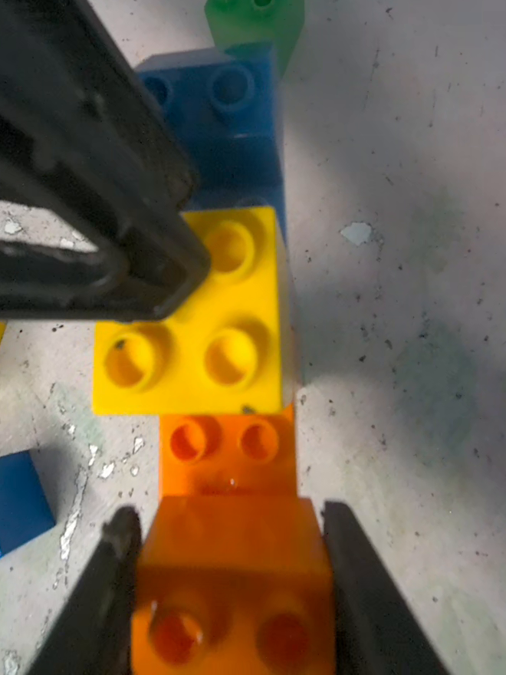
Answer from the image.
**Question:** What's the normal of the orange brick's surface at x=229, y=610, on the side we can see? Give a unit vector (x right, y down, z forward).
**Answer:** x=-0.01, y=-0.08, z=-1.00

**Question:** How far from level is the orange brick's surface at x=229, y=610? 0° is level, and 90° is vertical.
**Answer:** 5 degrees

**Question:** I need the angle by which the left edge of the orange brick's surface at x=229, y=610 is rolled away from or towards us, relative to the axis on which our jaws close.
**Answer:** away from us by 4 degrees

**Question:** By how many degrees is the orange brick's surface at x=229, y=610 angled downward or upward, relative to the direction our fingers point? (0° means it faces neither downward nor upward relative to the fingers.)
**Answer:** upward by 42 degrees

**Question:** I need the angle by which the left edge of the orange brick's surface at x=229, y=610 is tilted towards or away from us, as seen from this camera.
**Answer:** away from us by 3 degrees

